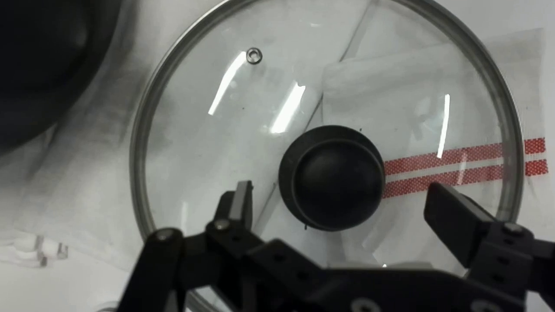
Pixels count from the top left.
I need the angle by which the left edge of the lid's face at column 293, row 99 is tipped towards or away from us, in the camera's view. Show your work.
Normal (right, down, forward): (0.01, 0.07, -1.00)
Result: towards us by 3°
